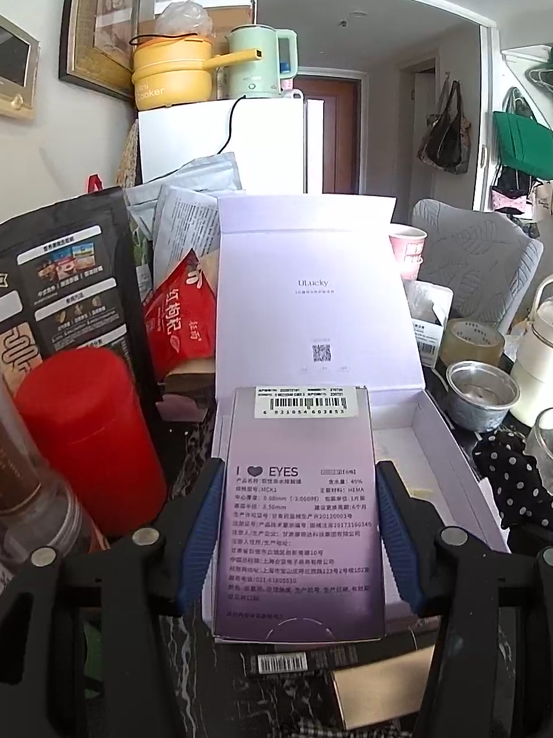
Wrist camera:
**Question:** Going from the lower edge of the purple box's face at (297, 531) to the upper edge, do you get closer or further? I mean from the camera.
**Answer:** Further.

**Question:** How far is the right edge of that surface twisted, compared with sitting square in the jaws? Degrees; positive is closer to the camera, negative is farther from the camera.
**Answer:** 1

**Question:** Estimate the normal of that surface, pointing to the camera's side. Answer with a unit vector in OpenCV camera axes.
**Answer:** [-0.04, -0.61, -0.79]

